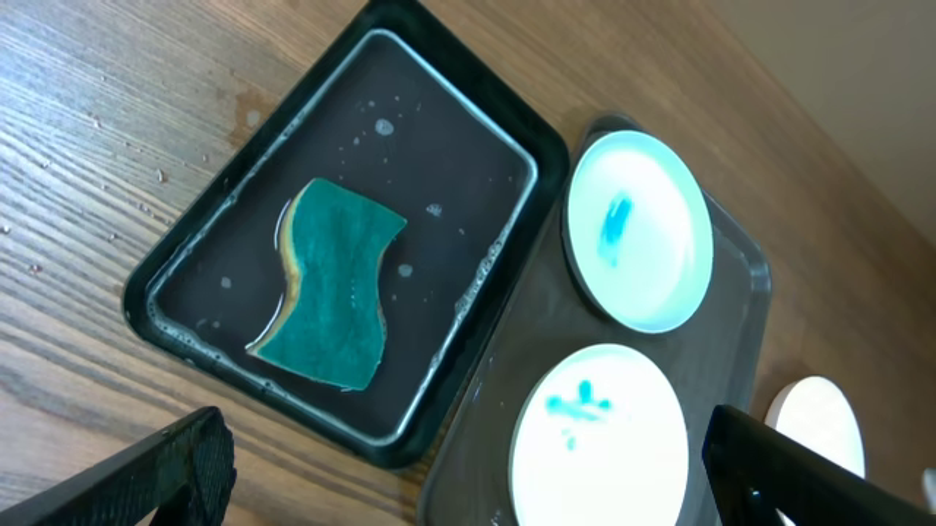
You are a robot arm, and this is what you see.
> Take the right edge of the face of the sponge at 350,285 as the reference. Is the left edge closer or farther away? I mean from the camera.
closer
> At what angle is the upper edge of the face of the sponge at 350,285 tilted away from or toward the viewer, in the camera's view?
5° away
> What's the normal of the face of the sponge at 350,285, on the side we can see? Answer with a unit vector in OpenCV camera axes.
(0.52, -0.12, -0.84)
